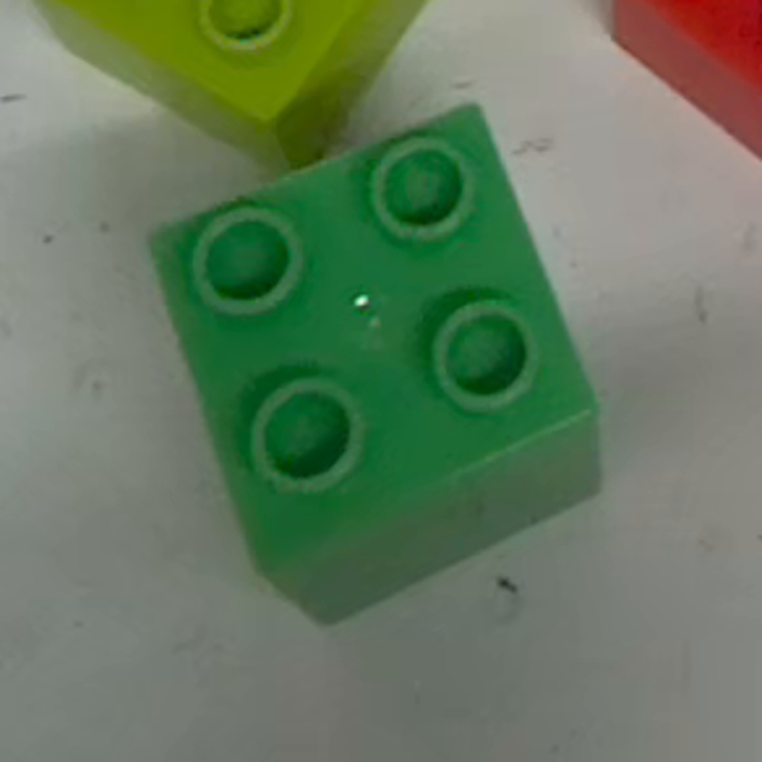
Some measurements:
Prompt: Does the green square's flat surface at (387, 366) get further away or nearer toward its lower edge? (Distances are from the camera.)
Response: nearer

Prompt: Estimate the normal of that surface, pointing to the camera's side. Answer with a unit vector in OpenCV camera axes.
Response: (-0.10, -0.24, -0.97)

